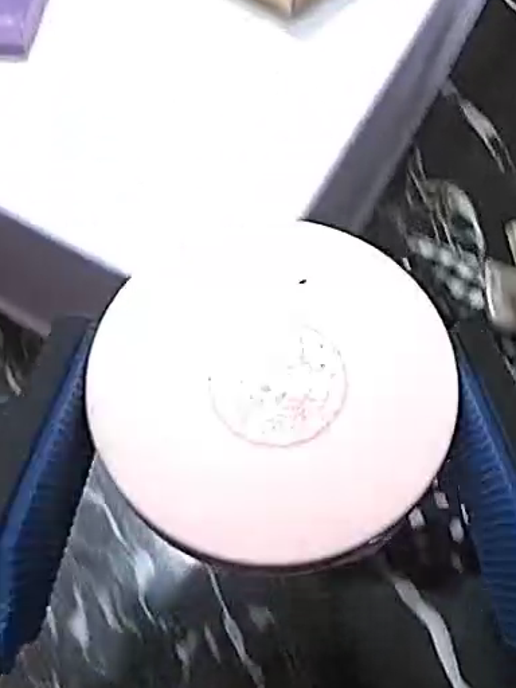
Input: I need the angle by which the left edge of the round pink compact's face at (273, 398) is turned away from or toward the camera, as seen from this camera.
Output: 2° toward
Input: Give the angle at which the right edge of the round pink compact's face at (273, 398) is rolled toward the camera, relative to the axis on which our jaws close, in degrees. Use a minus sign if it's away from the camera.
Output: -1
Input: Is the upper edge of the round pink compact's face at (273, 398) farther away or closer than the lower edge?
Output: farther away
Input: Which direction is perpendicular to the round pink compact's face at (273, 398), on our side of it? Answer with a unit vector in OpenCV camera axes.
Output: [0.02, -0.36, -0.93]
